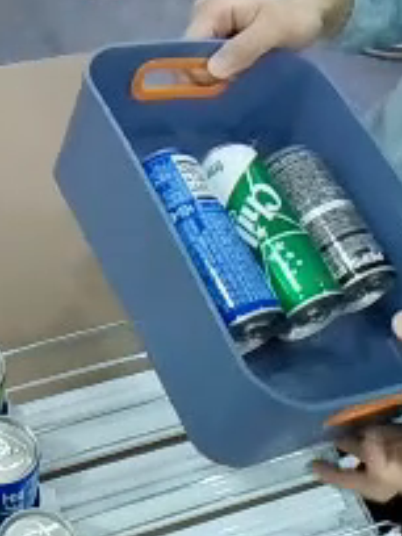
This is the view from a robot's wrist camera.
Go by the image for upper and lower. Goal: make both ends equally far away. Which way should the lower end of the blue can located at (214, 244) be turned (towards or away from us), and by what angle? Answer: turn it 24 degrees away from us
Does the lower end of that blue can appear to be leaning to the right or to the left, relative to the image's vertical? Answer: right
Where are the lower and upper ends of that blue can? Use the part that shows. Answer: (269, 338) and (157, 151)
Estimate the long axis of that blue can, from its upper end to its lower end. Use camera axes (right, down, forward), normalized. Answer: [0.46, 0.80, -0.39]
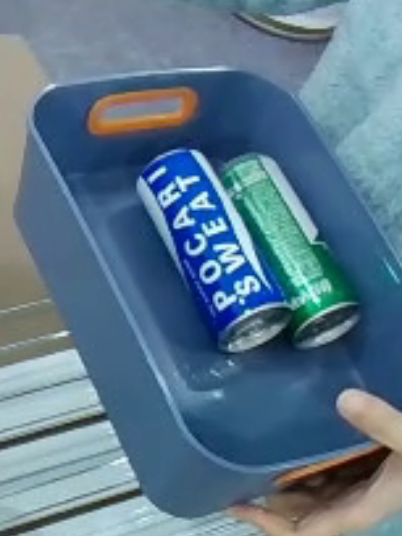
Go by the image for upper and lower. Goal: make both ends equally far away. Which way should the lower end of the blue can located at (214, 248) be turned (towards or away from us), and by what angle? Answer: turn it 27 degrees away from us
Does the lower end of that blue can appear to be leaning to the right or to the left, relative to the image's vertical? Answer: right
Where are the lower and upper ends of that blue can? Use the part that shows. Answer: (263, 343) and (163, 155)
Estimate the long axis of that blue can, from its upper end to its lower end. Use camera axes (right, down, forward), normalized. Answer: [0.41, 0.80, -0.43]
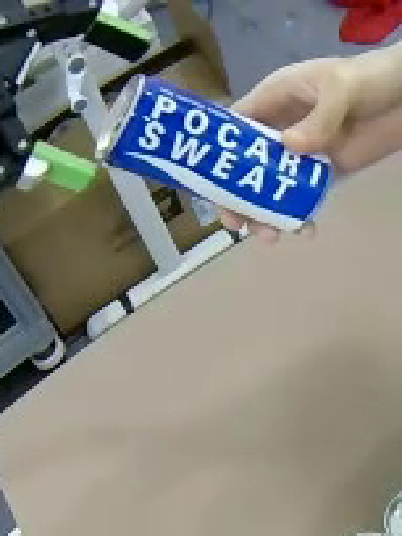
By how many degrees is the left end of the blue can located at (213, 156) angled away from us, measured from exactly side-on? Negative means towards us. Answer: -17
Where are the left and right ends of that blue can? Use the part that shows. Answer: (111, 110) and (316, 206)
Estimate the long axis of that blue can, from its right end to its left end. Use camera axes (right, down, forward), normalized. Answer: [-0.87, -0.38, -0.33]
